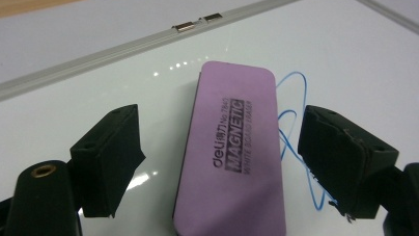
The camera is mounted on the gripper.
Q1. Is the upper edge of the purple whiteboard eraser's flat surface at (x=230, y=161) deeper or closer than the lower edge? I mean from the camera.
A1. deeper

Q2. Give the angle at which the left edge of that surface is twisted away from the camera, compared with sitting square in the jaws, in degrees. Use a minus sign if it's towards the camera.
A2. -4

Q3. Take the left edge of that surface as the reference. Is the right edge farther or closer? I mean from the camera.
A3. farther

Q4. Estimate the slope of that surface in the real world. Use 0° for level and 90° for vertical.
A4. 0°

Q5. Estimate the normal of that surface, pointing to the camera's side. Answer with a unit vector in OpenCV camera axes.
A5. (0.10, -0.54, -0.83)

